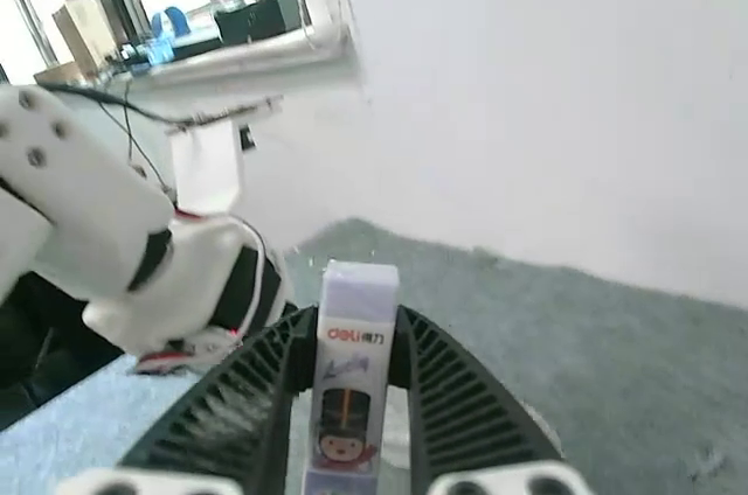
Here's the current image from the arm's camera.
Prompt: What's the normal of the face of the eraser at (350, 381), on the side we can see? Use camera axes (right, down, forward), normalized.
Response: (-0.01, 0.18, -0.98)

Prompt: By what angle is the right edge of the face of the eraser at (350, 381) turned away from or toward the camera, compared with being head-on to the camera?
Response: toward by 3°

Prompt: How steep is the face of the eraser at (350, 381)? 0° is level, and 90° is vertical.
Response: 72°

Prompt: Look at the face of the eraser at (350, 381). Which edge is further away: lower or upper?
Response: lower

